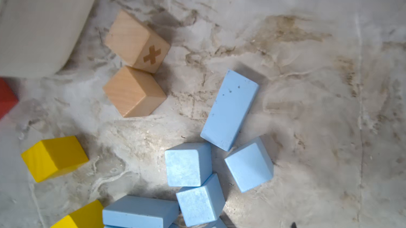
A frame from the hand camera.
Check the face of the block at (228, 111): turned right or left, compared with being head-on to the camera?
left
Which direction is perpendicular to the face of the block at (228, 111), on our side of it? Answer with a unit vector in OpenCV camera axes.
[-0.35, 0.04, -0.94]
